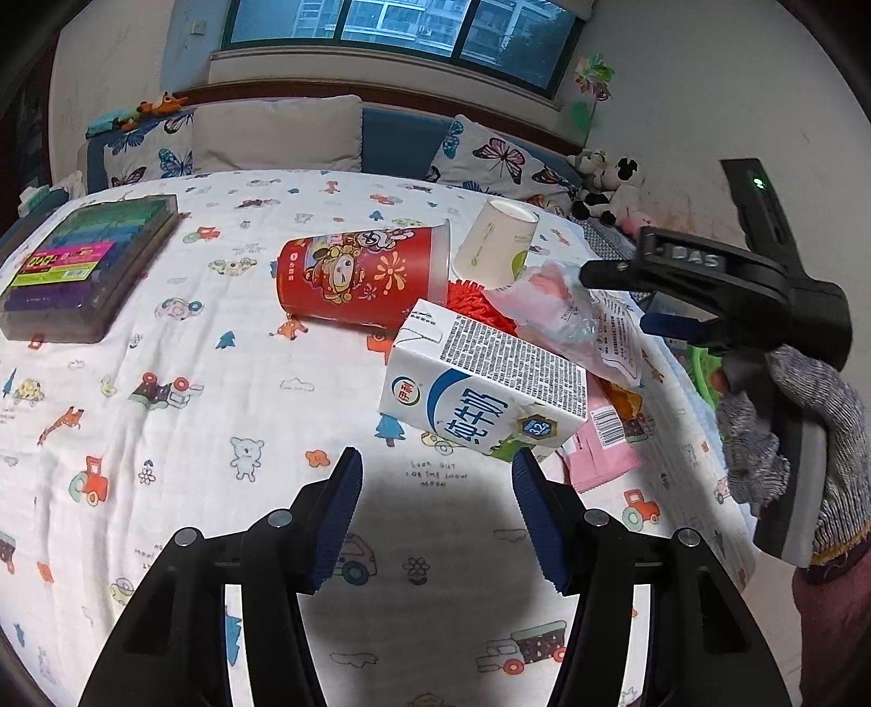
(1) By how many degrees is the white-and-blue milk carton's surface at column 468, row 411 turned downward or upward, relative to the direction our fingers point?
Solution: 29 degrees down
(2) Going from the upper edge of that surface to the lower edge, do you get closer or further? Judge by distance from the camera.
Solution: further
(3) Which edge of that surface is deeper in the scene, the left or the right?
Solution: left
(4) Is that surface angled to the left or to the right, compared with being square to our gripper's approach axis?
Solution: left
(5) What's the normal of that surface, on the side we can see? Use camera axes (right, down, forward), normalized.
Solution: [-0.31, 0.63, -0.71]
